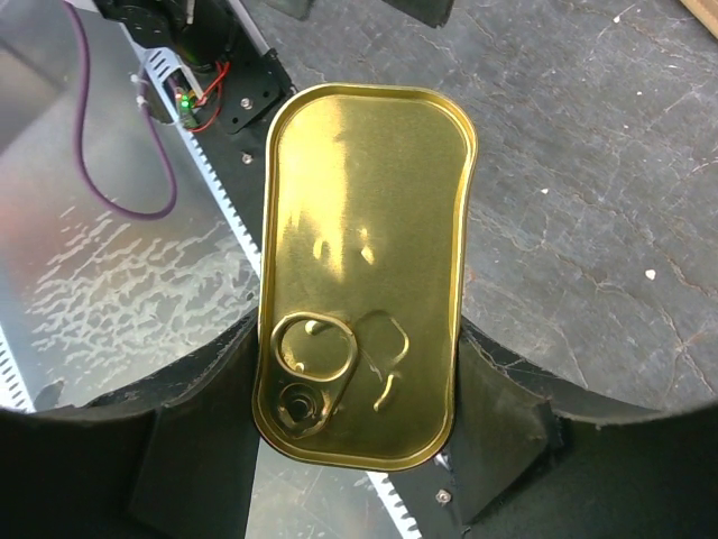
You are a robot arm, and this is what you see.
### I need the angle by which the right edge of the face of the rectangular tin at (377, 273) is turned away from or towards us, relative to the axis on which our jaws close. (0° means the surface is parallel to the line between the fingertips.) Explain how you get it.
Normal (right, down, forward): [-0.07, 0.00, -1.00]
Line between the fingertips: [1.00, 0.00, 0.01]
Result: Towards us by 5 deg.

